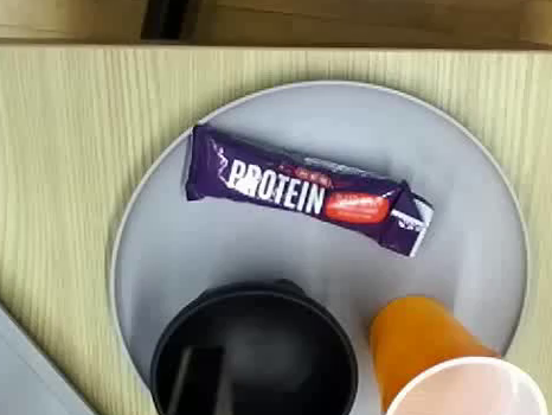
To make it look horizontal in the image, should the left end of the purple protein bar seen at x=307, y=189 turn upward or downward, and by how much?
Turn it downward by 16 degrees
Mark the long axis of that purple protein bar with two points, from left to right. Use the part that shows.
x=184, y=154 and x=430, y=223
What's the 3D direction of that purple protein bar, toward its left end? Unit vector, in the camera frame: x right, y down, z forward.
(-0.96, -0.27, 0.01)
